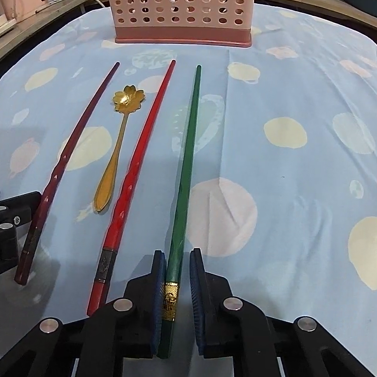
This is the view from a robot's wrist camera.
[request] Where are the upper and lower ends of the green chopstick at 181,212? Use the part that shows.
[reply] 199,65 and 162,358
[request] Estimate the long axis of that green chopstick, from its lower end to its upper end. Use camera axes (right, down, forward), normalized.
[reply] (0.09, -0.84, 0.54)
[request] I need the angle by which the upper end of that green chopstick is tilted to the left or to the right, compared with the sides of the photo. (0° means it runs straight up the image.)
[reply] Right by 7 degrees.
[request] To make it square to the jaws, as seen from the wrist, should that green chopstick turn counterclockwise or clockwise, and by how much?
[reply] Turn it CCW by 9 degrees.
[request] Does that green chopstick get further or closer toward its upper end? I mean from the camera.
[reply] Further.
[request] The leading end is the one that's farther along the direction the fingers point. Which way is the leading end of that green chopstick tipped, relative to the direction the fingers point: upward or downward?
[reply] Up.
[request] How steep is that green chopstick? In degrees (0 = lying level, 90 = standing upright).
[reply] 1 degree.
